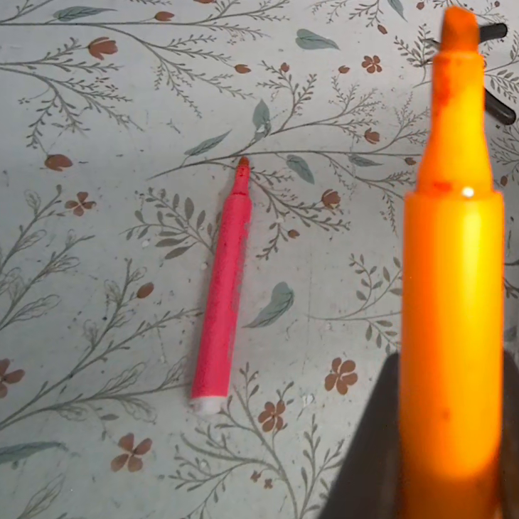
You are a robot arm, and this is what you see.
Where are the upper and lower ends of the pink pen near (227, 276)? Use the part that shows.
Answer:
(244, 157) and (207, 415)
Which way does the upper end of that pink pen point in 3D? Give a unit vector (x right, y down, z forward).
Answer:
(0.06, -0.94, 0.33)
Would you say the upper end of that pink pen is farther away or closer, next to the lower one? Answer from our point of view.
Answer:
Farther away.
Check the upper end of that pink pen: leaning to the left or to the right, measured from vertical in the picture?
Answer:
To the right.
